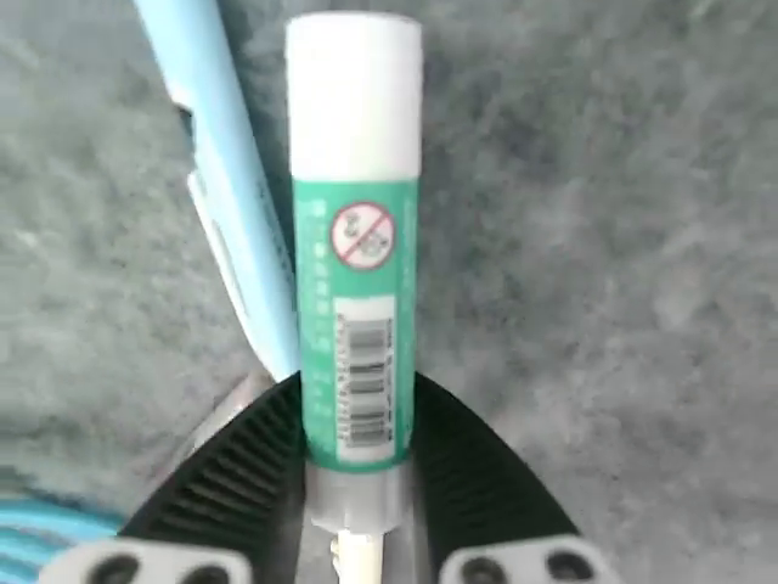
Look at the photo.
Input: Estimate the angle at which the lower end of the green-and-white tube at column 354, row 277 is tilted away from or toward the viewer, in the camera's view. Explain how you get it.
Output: Ends: lower column 358, row 534; upper column 349, row 12
Axis, upper to lower (right, down, forward): x=-0.01, y=0.94, z=0.35
Result: 23° away from the viewer
